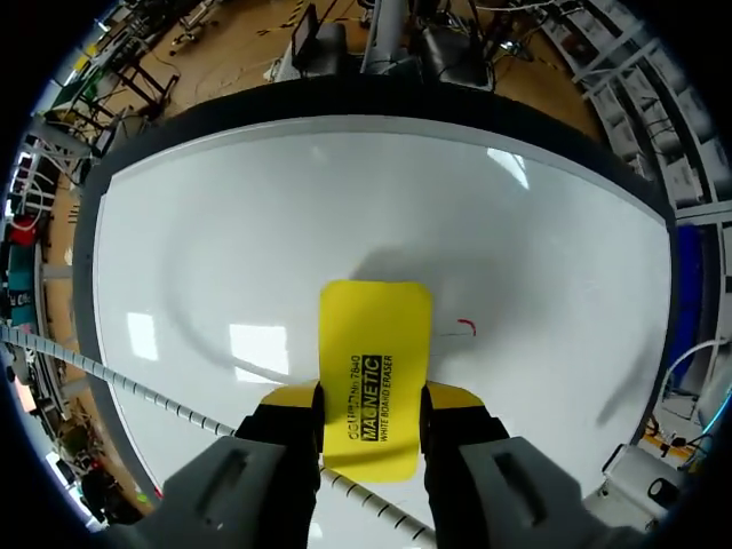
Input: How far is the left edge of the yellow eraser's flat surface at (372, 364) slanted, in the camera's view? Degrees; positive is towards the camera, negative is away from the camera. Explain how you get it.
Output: Normal (right, down, forward): [0.00, -0.14, -0.99]
Result: 2
